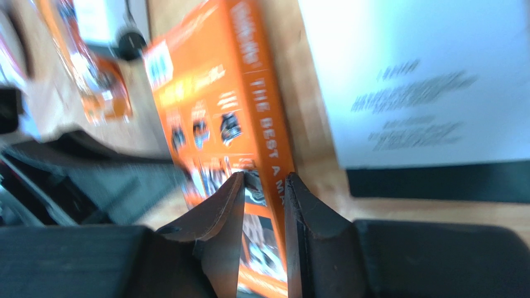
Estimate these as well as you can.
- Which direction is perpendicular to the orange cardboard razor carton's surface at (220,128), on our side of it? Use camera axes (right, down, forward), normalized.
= [-0.66, 0.28, -0.69]
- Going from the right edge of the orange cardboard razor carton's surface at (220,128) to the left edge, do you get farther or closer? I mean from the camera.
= Farther
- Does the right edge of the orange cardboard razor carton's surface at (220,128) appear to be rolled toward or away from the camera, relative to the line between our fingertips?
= Toward the camera
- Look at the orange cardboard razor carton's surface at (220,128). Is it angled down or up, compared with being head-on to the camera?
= Down
